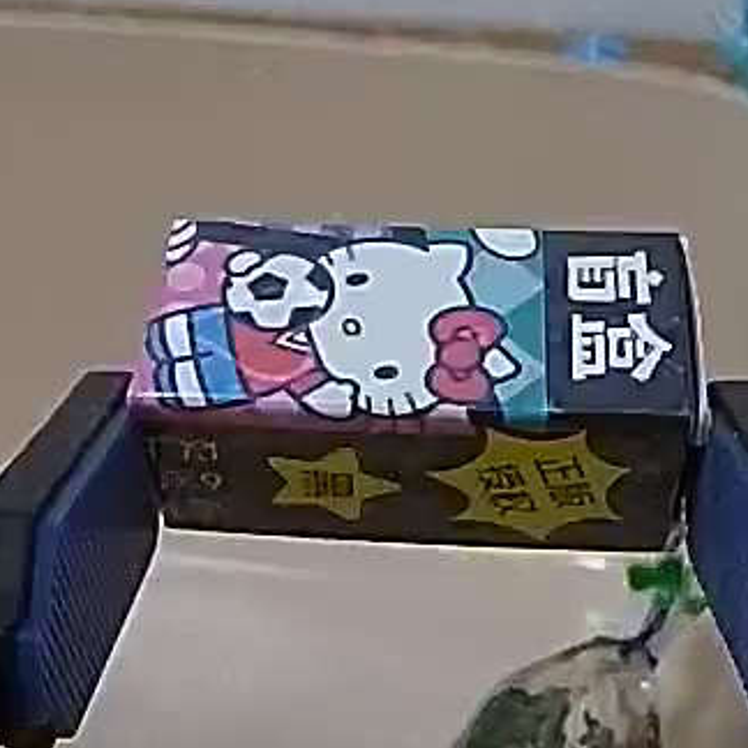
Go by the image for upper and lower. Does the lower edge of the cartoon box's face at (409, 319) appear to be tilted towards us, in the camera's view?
Yes.
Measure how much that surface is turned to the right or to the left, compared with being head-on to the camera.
0 degrees.
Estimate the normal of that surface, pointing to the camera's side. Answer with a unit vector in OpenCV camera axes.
x=-0.01, y=-0.64, z=-0.76
